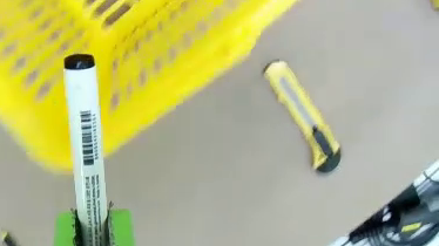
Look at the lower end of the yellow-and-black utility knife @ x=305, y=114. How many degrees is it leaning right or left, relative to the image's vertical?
32 deg right
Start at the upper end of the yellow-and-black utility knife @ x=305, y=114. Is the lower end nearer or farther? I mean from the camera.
Farther
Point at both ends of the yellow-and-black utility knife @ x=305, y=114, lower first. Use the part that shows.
x=336, y=167 and x=271, y=63
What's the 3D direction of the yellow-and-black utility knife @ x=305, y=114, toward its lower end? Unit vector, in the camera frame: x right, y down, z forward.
[0.57, 0.76, 0.33]
